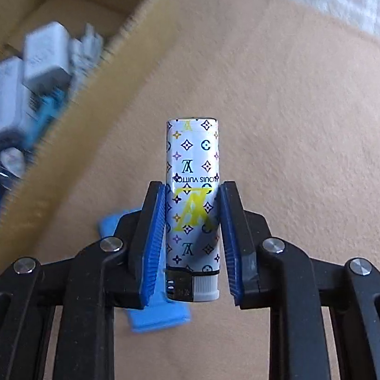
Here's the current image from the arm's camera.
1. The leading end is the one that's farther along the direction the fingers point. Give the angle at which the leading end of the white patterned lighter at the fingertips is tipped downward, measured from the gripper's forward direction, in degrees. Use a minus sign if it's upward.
-60
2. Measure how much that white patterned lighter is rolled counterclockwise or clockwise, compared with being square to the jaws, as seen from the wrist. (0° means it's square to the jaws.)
1° clockwise
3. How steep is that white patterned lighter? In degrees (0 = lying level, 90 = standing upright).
8°
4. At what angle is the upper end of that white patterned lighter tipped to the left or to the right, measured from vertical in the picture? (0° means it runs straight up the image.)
1° to the right
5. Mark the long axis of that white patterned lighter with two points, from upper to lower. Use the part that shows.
[193, 117] and [189, 302]
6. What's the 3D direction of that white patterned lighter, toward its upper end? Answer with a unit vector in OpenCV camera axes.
[0.02, -1.00, 0.01]
